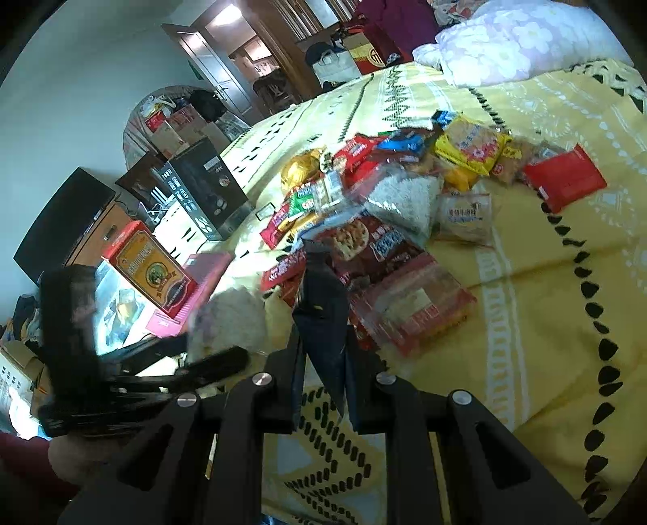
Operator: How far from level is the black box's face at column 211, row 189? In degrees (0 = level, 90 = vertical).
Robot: 85°.
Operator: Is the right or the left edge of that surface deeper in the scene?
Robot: The right edge.
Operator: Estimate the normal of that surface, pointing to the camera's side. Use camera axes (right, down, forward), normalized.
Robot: x=0.75, y=0.07, z=-0.66
